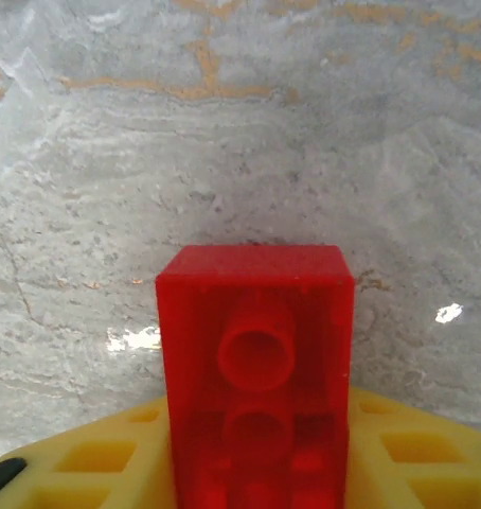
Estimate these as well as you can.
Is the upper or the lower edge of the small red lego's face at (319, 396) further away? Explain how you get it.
Normal (right, down, forward): x=-0.06, y=0.22, z=-0.97
Result: the lower edge
